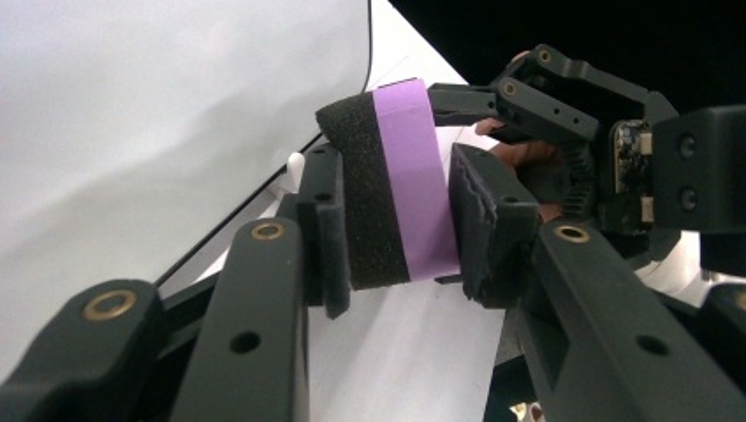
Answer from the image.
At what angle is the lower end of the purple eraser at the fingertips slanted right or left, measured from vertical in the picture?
right by 13 degrees

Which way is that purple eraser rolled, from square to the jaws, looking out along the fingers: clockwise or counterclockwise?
counterclockwise

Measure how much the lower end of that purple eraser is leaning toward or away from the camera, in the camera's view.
toward by 3 degrees

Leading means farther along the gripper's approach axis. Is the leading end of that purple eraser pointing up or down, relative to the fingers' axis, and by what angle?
up by 73 degrees

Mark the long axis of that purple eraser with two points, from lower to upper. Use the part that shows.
(437, 277) and (395, 84)

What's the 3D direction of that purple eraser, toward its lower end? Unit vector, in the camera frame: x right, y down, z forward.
x=0.22, y=0.98, z=0.01

